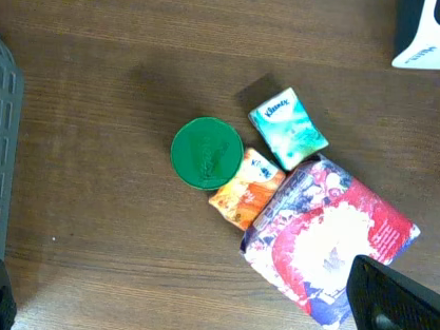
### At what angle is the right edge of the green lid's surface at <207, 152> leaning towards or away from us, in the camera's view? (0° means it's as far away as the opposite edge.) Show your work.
Normal (right, down, forward): x=0.08, y=0.03, z=-1.00
Result: away by 3 deg

